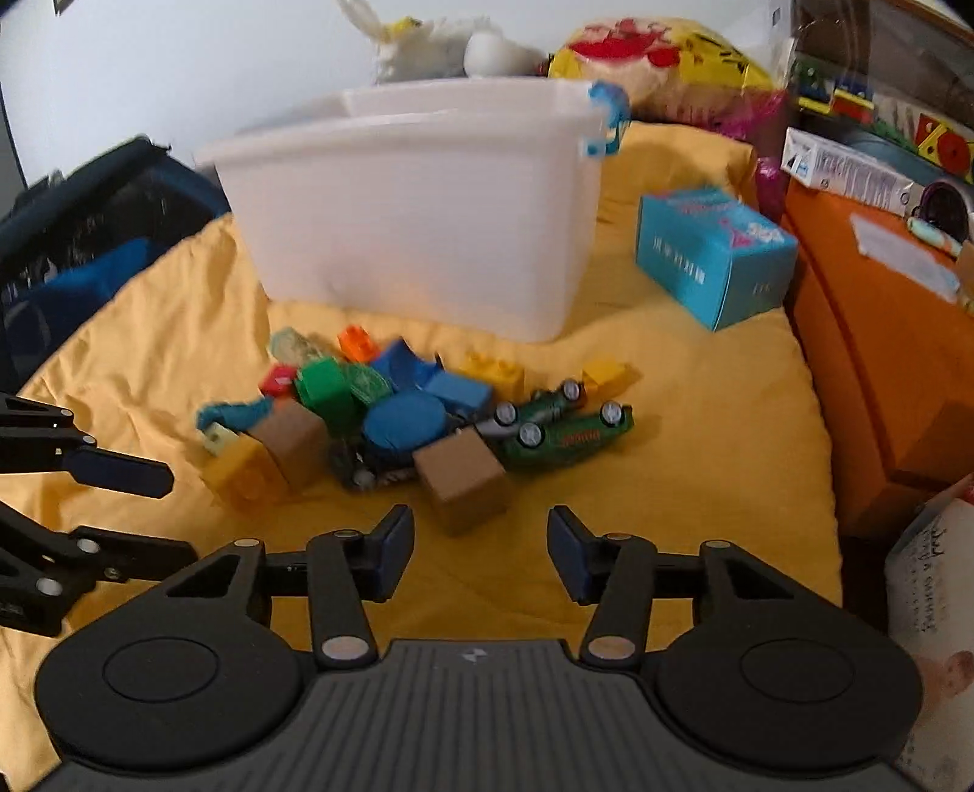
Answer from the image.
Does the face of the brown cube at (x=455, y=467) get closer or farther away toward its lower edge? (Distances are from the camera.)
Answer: Closer.
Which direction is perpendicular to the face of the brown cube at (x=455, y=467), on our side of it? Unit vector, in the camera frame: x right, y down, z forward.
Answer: [-0.09, -0.70, -0.71]
